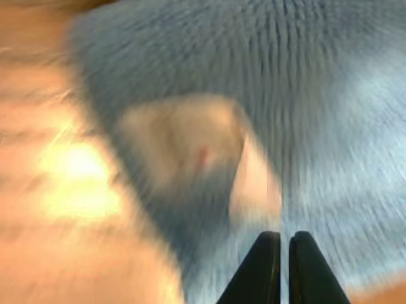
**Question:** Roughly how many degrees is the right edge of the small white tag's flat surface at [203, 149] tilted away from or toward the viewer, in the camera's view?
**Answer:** 3 degrees away from the viewer.

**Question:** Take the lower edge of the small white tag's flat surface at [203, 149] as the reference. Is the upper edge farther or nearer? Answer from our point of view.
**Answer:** Nearer.

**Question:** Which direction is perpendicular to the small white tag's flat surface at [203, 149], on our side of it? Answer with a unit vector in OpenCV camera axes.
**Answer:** [0.04, 0.51, -0.86]

